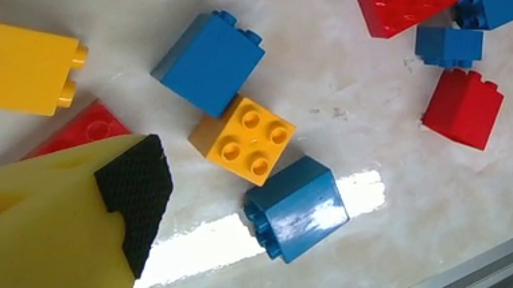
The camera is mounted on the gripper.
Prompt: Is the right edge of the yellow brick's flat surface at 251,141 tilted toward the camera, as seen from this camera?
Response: No

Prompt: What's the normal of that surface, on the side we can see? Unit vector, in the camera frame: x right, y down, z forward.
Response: [0.28, 0.23, -0.93]

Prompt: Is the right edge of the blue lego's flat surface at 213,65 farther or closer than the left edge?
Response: Farther

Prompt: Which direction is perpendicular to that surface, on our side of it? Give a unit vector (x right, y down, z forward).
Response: [0.29, 0.20, -0.94]

